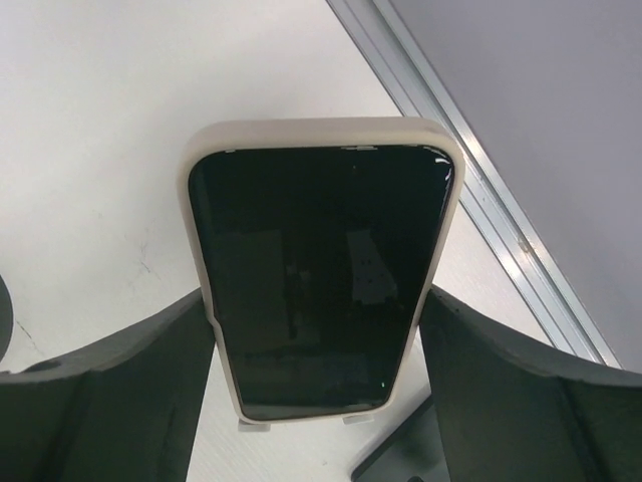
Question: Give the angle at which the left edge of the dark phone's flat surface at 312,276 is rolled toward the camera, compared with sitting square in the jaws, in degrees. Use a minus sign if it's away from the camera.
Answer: 6

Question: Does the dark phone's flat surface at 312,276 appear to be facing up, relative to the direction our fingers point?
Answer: Yes.

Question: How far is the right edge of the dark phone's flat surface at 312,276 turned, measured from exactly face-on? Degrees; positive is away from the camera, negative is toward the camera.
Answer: 7

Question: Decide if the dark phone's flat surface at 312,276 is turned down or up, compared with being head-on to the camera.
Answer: Down.

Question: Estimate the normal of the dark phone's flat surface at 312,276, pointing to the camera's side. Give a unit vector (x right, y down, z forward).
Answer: (0.10, 0.65, -0.75)

